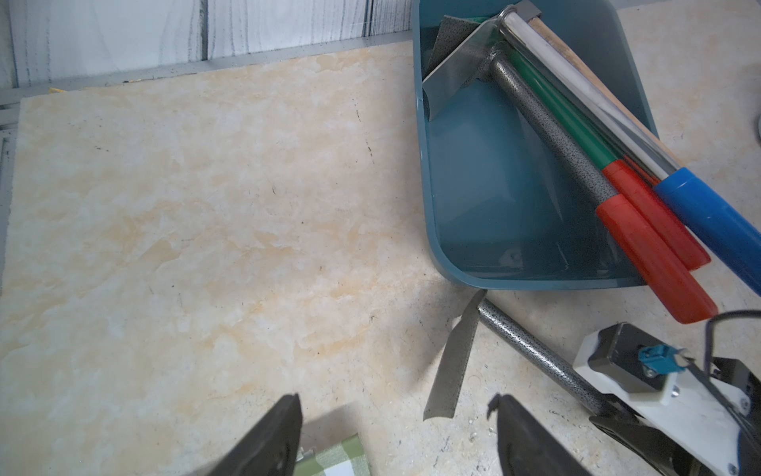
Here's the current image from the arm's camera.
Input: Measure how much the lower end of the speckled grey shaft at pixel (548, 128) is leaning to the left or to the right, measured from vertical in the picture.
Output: to the right by 39°
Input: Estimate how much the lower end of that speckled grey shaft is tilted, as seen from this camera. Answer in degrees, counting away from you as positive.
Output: -24
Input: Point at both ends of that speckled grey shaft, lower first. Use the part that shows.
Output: (606, 200) and (491, 58)
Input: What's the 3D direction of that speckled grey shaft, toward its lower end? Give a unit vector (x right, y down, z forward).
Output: x=0.39, y=0.83, z=-0.40
